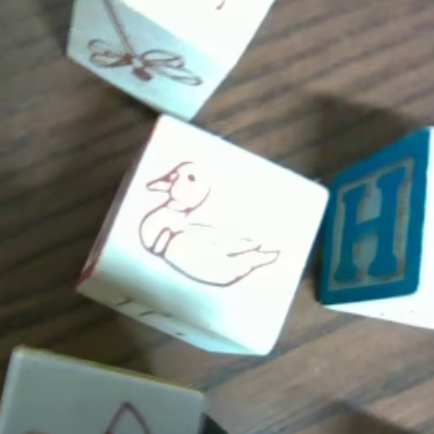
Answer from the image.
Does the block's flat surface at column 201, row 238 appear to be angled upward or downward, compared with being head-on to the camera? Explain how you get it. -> Normal (right, down, forward): x=0.33, y=-0.18, z=-0.93
Result: Upward.
